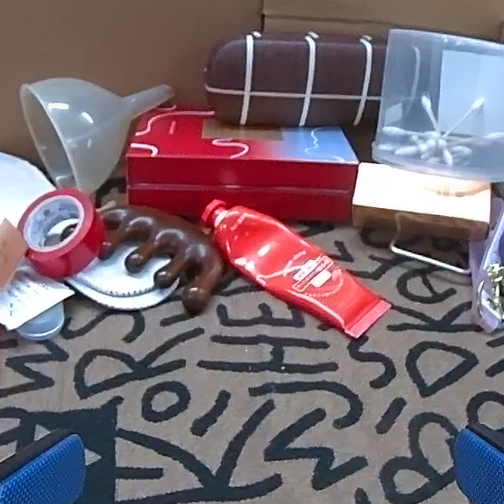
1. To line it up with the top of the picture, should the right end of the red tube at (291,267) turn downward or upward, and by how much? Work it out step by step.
Ends: right (378,324); left (203,211)
Result: turn it up by 33°
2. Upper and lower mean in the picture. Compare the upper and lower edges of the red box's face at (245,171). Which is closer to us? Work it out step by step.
Normal (right, down, forward): (0.05, 0.49, -0.87)
Result: upper
